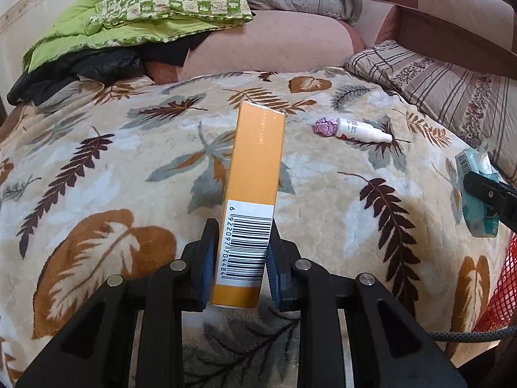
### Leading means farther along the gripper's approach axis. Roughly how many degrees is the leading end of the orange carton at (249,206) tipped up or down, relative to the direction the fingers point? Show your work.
Ends: upper (264,104); lower (231,308)
Axis, lower to upper (right, down, forward): x=0.15, y=-0.99, z=0.00
Fingers: x=-0.09, y=-0.37, z=0.92
Result: 69° up

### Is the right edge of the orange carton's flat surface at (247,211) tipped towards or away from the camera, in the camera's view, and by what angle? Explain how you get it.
Normal (right, down, forward): x=0.24, y=0.04, z=-0.97
Result: 11° away

